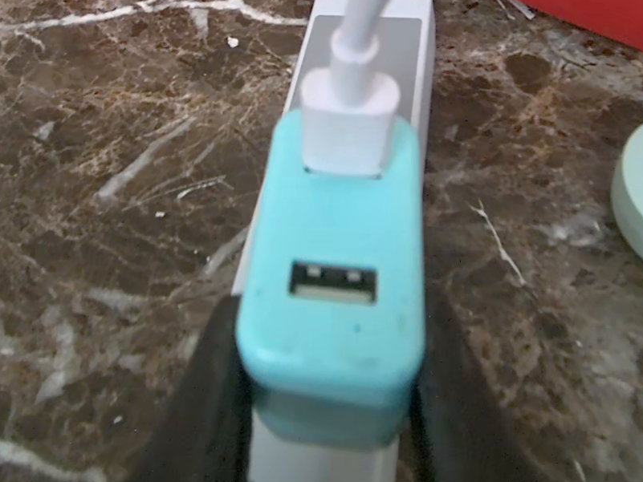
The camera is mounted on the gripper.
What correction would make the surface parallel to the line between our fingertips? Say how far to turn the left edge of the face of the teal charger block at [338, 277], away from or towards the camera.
Turn it towards the camera by 2°.
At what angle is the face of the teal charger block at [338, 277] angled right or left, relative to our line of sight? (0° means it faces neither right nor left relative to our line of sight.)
Left by 1°.
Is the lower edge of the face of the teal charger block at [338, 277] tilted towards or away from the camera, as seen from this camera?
Towards.
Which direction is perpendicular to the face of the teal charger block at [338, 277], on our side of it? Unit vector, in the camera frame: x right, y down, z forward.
(-0.05, -0.32, -0.95)
